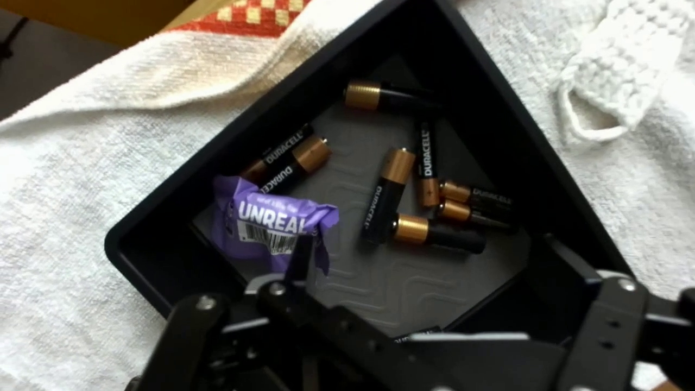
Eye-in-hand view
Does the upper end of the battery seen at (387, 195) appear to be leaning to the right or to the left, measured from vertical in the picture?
To the right.
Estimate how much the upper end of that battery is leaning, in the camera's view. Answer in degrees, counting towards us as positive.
5
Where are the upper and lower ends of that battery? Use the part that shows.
(405, 148) and (369, 242)
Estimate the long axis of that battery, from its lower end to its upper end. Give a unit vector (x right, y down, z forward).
[0.34, -0.93, -0.13]
